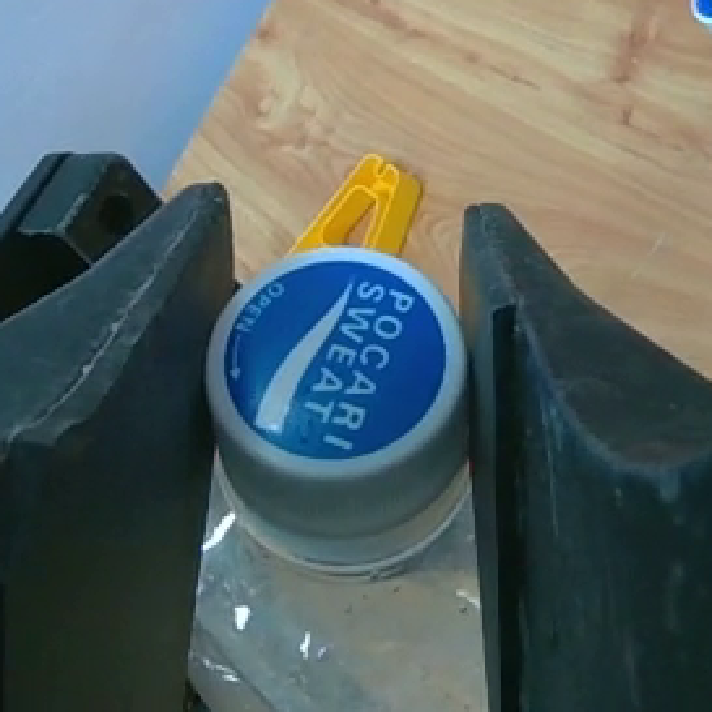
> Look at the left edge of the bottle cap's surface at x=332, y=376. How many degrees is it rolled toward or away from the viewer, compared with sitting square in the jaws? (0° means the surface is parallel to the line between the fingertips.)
away from the viewer by 3°
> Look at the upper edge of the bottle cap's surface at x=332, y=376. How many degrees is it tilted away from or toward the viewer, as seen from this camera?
away from the viewer by 26°
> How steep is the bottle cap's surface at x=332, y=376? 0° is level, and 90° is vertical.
42°
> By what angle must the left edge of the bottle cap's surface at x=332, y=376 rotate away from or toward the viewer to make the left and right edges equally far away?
turn it toward the viewer by 7°
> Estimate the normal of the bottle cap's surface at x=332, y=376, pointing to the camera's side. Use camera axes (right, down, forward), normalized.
[-0.09, -0.45, -0.89]
